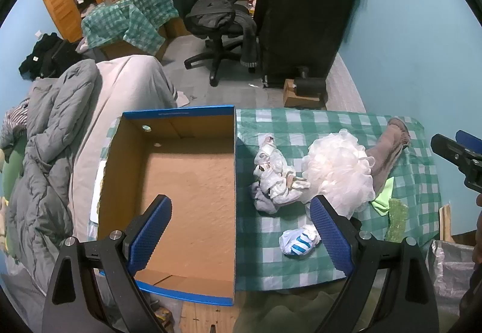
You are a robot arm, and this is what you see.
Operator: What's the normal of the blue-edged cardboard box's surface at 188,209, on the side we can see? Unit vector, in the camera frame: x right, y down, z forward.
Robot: [-0.01, -0.32, -0.95]
